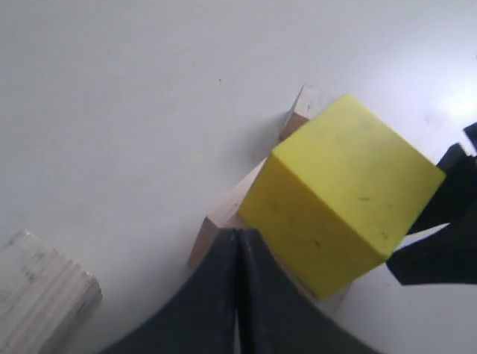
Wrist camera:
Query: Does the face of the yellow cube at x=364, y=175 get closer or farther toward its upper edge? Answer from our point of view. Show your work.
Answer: Normal (right, down, forward): (0.23, -0.50, -0.84)
Result: farther
